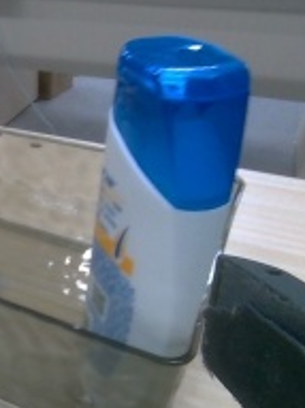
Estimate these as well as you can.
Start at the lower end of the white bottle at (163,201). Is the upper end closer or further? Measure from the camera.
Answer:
Closer.
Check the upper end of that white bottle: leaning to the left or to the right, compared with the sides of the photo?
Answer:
Right.
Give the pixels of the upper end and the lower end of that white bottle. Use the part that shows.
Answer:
(195,37) and (132,349)
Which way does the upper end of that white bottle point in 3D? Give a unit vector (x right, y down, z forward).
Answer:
[0.15, -0.89, -0.42]
